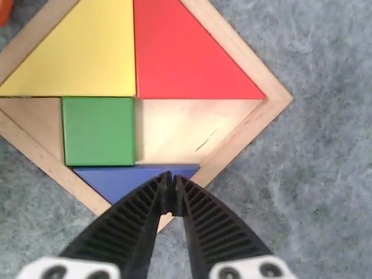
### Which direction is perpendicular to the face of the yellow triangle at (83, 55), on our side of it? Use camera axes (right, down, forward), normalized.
(0.07, 0.15, -0.99)

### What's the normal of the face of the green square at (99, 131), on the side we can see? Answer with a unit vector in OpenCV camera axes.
(0.07, 0.16, -0.99)

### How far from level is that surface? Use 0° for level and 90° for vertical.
1 deg

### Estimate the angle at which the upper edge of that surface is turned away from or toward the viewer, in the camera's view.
Toward by 8 deg

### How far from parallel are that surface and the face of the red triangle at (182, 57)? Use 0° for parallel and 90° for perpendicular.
1 deg

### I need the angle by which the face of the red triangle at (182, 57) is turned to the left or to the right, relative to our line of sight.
Right by 3 deg

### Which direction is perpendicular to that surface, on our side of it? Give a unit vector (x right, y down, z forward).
(0.06, 0.15, -0.99)

